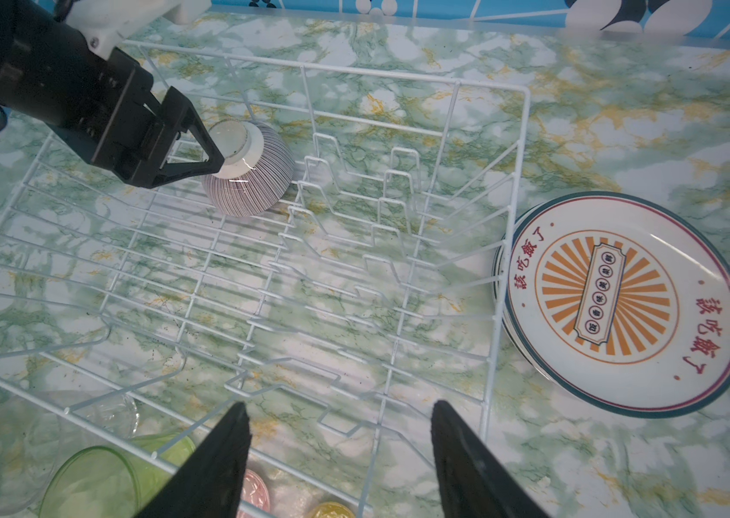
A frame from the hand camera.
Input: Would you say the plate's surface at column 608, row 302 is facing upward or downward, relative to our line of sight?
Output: Upward.
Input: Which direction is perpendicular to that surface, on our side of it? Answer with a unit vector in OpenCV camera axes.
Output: x=-0.05, y=-0.28, z=-0.96
